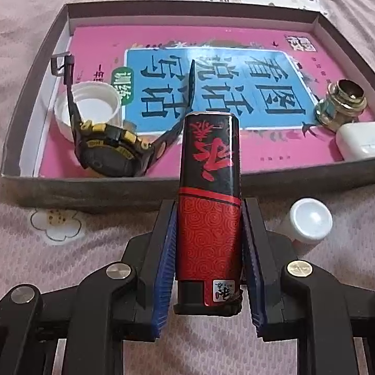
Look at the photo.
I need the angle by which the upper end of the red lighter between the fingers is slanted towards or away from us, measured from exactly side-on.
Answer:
16 degrees away from us
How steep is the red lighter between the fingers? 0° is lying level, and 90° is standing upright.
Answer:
12 degrees
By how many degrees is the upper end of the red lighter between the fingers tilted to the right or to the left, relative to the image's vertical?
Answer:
1 degree to the right
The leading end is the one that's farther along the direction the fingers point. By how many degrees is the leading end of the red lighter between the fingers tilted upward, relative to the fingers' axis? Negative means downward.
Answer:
45
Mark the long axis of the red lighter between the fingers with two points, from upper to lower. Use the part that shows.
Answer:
<211, 111> and <209, 315>
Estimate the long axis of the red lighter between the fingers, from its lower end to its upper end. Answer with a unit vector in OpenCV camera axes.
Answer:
x=0.04, y=-0.95, z=0.32
